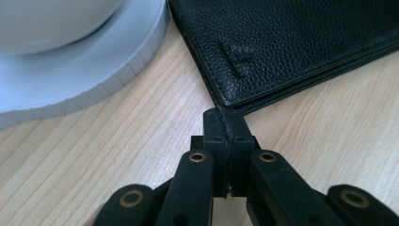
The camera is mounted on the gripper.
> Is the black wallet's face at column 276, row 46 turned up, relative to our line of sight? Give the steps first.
Normal (right, down, forward): x=-0.03, y=-0.32, z=-0.95
Result: Yes.
